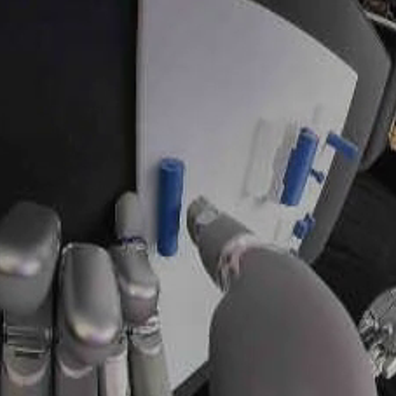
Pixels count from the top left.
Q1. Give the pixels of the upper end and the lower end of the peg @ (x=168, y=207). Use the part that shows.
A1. (x=171, y=157) and (x=165, y=257)

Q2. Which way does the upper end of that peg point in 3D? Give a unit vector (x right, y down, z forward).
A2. (0.13, -0.87, -0.48)

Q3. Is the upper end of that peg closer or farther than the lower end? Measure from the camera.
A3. Closer.

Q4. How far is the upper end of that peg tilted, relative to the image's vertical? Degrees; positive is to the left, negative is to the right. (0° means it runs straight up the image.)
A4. -3

